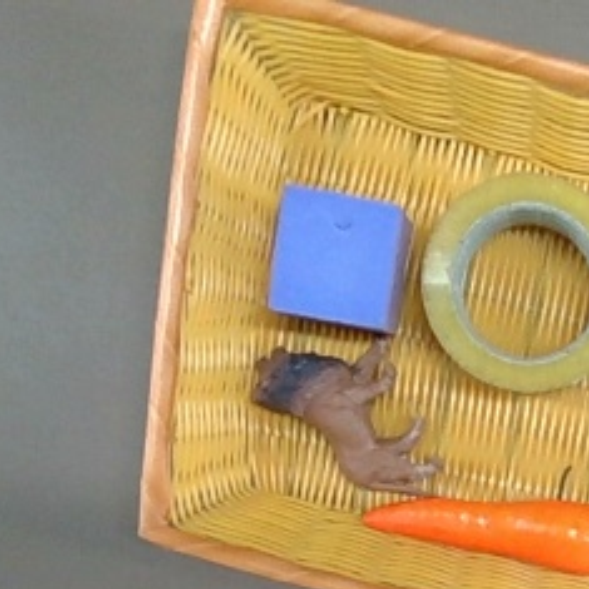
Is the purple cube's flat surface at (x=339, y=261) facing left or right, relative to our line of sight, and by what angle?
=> 7 degrees left
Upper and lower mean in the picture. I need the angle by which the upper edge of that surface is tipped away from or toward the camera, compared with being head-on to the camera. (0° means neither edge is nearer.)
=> 9 degrees away
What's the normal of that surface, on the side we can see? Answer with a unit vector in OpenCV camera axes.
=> (-0.16, -0.13, -0.98)
